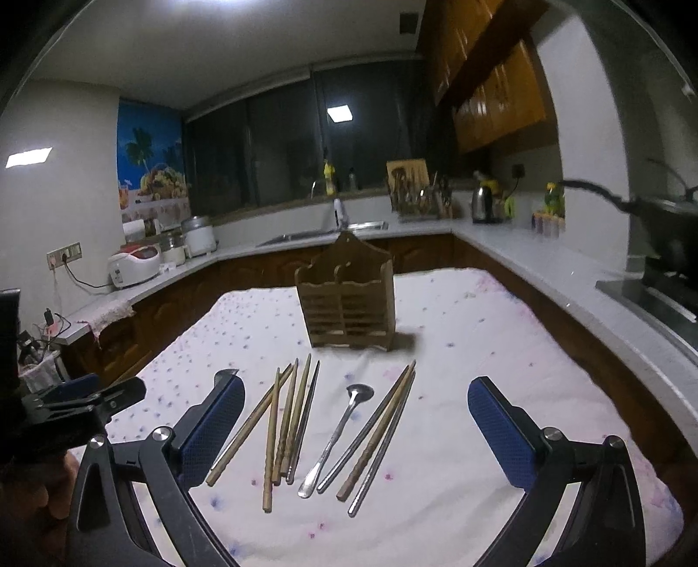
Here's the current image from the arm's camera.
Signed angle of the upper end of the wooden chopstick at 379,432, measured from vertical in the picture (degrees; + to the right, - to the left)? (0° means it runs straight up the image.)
28
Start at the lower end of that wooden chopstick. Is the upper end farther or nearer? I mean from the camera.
Farther
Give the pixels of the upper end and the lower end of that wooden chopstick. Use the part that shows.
414,359 and 340,500
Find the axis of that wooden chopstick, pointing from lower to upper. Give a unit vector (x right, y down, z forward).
x=0.45, y=-0.34, z=0.83
